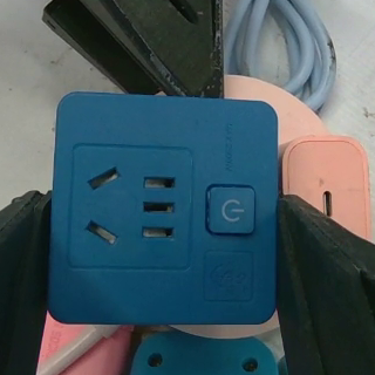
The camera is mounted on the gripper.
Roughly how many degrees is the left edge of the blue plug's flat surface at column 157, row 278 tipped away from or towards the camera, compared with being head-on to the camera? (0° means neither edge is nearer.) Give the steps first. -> Normal (right, down, forward): x=0.14, y=-0.06, z=-0.99
Result: Towards by 5 degrees
